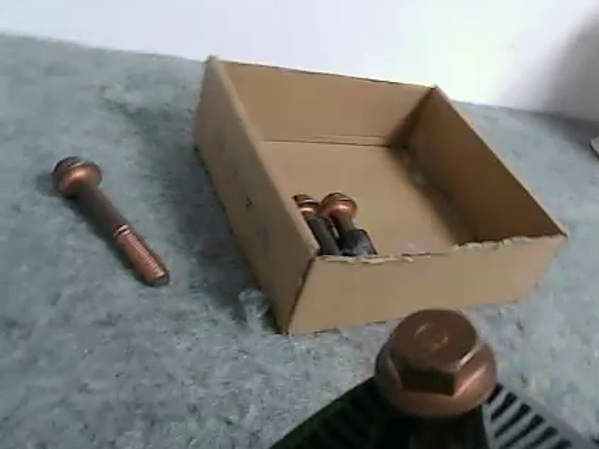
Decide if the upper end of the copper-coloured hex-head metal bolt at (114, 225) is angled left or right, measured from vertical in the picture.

left

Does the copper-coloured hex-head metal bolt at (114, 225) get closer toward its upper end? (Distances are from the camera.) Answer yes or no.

no

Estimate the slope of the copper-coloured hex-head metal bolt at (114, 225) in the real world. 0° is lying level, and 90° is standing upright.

4 deg

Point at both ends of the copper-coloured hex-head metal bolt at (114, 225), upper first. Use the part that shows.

(61, 160) and (164, 285)

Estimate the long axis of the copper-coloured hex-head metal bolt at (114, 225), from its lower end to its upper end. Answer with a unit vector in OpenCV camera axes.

(-0.59, -0.64, 0.49)

